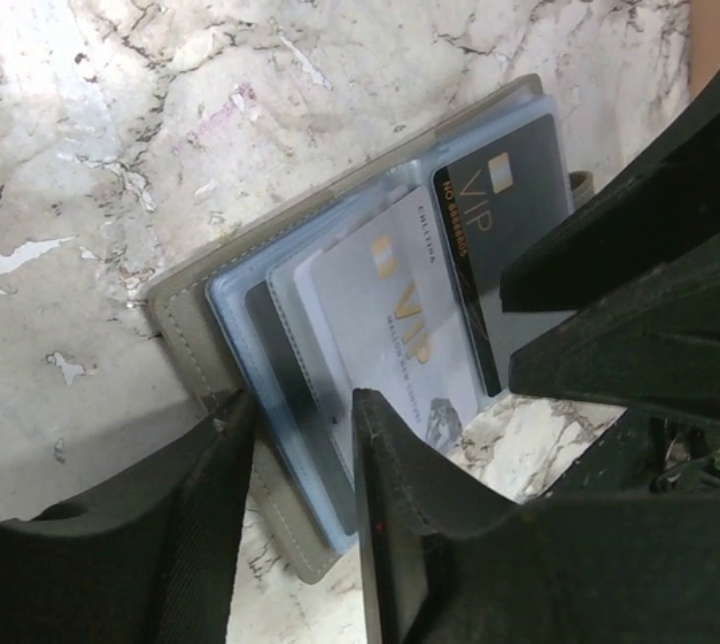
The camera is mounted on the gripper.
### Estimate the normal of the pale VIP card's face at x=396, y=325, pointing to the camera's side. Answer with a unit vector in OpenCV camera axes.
[0.70, 0.11, -0.71]

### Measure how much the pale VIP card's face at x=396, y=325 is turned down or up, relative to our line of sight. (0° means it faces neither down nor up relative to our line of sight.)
10° down

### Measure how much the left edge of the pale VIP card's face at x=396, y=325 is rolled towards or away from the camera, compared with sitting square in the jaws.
41° towards

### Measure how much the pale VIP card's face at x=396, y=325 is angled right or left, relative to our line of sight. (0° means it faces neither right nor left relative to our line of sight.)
48° right

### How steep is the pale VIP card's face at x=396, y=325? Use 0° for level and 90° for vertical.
5°

